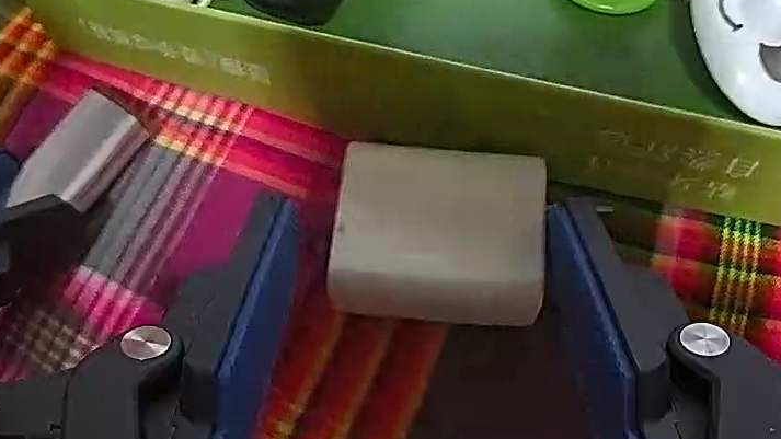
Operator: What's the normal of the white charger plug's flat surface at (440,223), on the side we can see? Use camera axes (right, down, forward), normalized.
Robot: (-0.07, -0.31, -0.95)
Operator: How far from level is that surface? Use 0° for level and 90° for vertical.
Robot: 7°
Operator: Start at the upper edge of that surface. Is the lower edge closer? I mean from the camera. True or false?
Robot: true
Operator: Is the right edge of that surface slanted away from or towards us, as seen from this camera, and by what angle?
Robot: 0°
